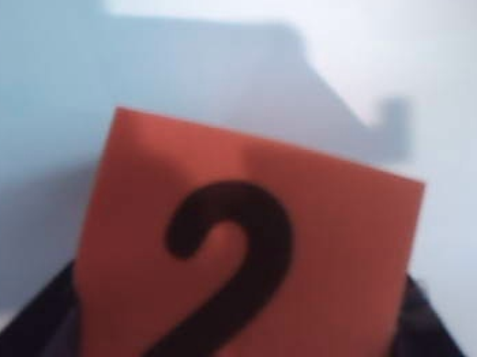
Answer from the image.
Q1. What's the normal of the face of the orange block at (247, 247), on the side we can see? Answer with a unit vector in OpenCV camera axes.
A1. [-0.20, -0.05, -0.98]

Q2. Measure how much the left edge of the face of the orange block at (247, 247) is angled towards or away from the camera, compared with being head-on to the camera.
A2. 11 degrees away.

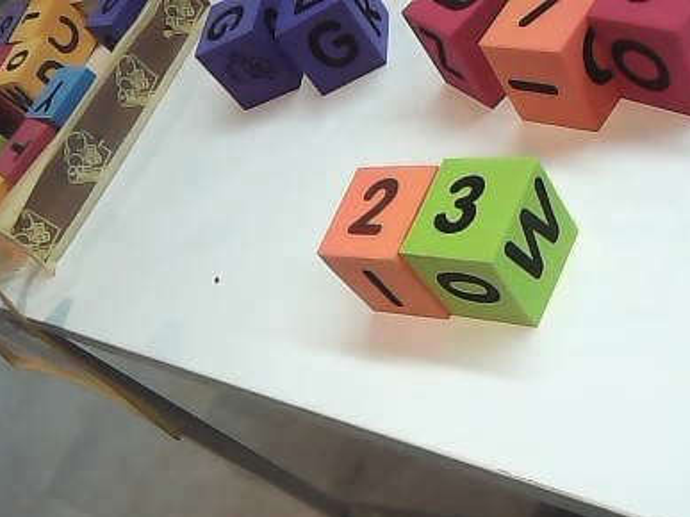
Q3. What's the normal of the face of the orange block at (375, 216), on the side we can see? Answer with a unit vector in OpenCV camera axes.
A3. [-0.57, -0.55, -0.61]

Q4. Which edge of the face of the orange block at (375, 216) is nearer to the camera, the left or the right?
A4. Right.

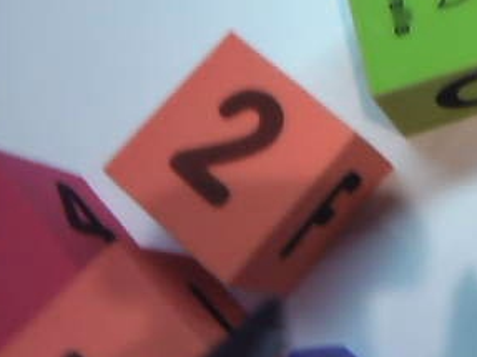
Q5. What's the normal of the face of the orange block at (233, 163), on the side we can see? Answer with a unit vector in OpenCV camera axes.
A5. [-0.37, -0.18, -0.91]

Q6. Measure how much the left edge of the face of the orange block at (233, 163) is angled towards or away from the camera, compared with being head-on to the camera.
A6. 23 degrees away.

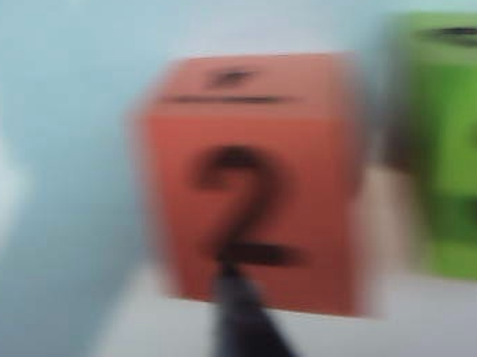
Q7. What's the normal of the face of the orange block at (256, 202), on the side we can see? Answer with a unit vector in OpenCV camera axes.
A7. [-0.14, 0.45, -0.88]

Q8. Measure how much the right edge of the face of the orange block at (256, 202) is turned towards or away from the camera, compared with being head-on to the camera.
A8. 8 degrees towards.

